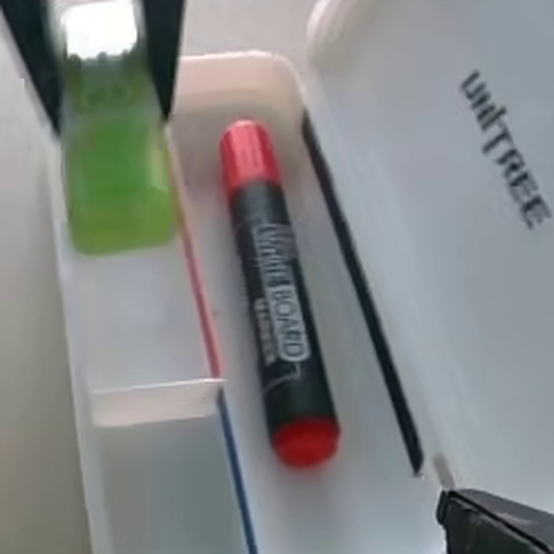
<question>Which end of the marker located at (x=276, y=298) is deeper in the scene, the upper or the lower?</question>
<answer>the upper end</answer>
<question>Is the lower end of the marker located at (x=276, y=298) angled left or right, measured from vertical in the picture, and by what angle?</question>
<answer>right by 12°</answer>
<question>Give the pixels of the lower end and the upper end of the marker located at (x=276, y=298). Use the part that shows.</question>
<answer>(x=311, y=466) and (x=240, y=121)</answer>
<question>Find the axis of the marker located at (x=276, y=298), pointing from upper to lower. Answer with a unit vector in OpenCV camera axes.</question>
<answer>[0.17, 0.73, -0.66]</answer>
